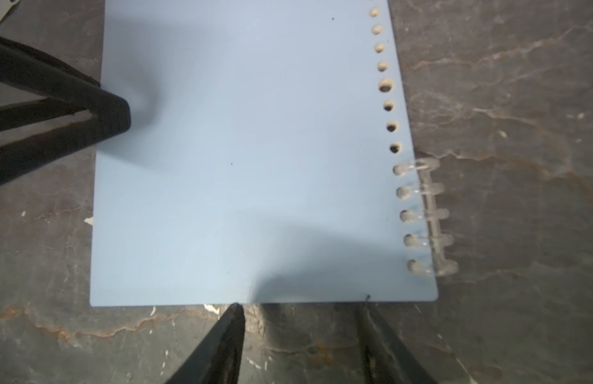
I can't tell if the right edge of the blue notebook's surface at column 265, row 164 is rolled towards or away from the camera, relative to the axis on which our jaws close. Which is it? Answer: towards
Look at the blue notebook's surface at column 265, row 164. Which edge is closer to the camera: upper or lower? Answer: lower
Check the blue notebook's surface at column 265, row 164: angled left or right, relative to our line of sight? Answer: left
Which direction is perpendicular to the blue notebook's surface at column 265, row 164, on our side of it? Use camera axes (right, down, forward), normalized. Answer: (-0.21, -0.12, -0.97)
